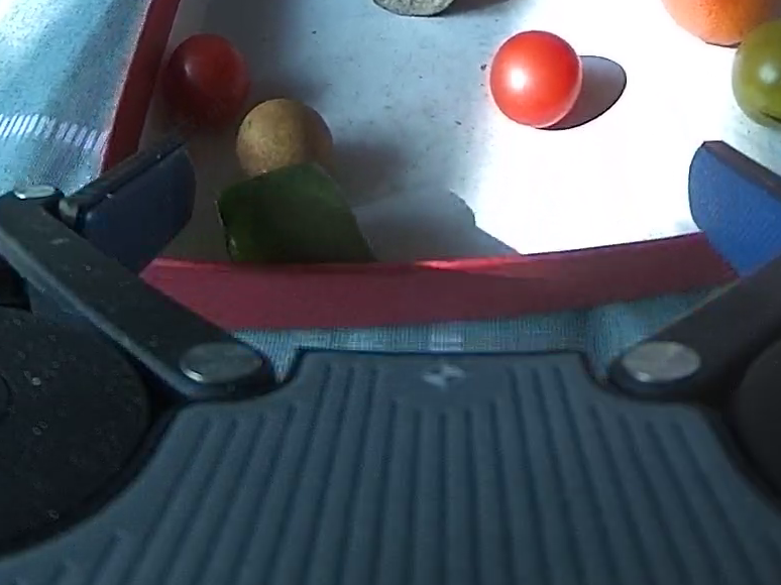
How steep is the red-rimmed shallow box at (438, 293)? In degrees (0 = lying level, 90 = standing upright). 0°
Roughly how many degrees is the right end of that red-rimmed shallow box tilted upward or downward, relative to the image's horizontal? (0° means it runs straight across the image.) 4° up
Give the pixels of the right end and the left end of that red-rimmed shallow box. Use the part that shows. (729, 256) and (144, 296)
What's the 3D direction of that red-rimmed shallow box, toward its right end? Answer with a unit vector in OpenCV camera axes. x=1.00, y=-0.06, z=-0.02
